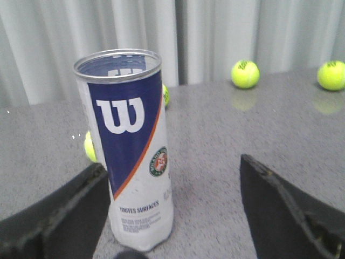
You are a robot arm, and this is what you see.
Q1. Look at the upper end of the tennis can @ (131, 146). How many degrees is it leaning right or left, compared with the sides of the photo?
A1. Left by 9 degrees

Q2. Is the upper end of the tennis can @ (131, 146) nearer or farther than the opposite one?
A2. Nearer

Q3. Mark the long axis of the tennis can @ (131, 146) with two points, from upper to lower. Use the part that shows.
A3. (116, 49) and (147, 250)

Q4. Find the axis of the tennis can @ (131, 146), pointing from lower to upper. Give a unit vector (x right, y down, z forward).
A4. x=-0.05, y=-0.85, z=-0.52

